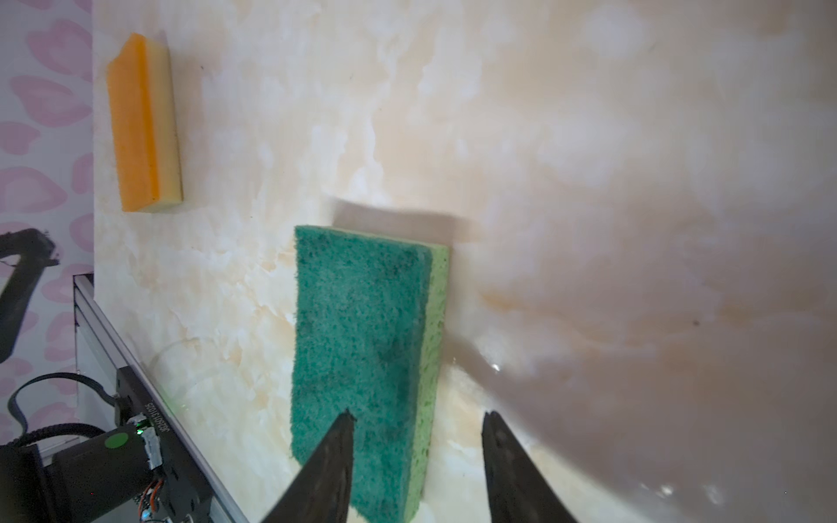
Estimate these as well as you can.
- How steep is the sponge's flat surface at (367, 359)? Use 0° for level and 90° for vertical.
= 0 degrees.
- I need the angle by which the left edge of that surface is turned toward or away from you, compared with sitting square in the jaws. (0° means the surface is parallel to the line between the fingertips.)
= 32 degrees away.
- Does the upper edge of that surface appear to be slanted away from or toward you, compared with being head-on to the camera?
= Toward.
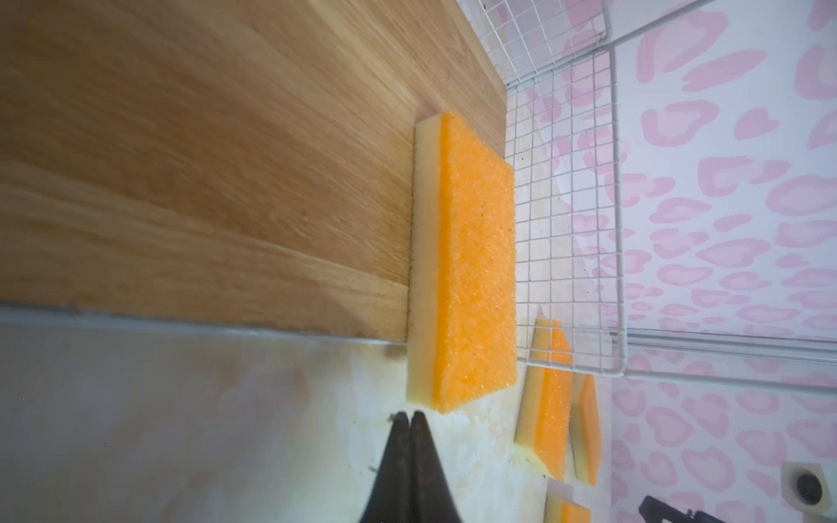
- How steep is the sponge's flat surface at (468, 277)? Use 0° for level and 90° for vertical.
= 1 degree.
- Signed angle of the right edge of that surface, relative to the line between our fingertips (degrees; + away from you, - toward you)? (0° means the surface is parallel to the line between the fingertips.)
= 48
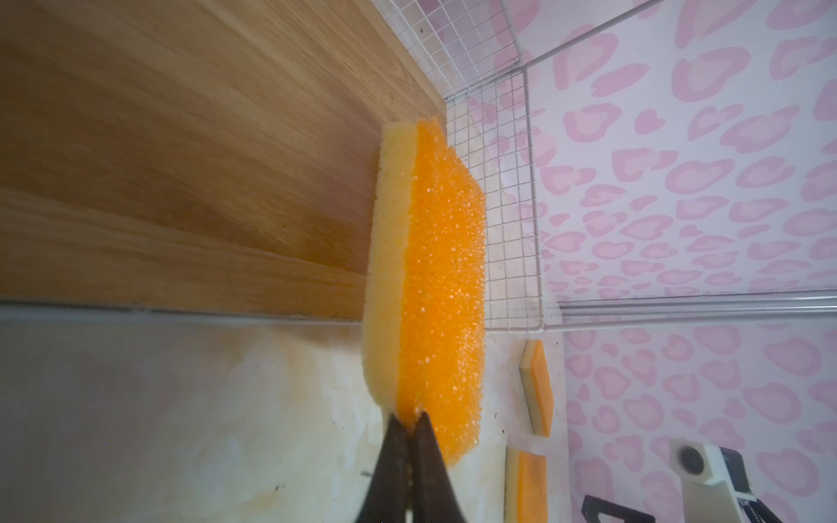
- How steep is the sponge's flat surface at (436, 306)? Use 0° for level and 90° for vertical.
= 5 degrees.
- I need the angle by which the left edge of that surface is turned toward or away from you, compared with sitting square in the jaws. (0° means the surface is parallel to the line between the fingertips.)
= 59 degrees toward.
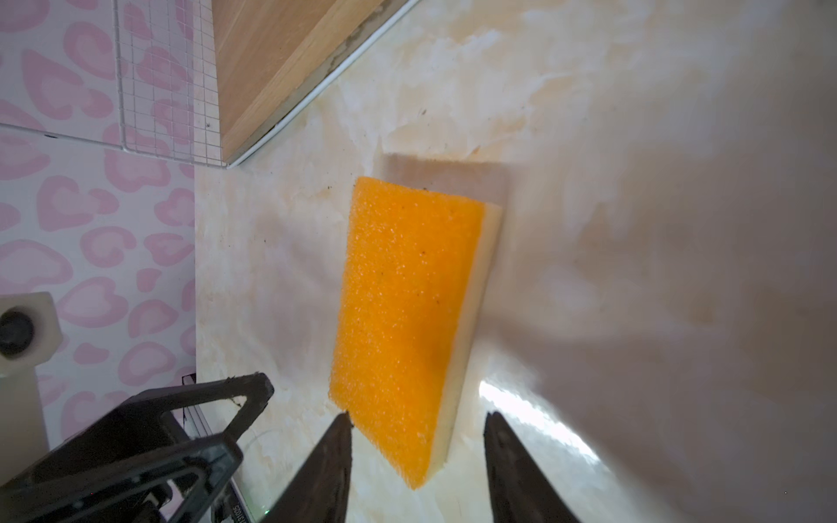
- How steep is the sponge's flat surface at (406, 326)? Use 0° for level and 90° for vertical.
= 1 degree.
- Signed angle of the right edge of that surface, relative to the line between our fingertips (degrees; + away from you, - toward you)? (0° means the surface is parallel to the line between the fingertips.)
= -41
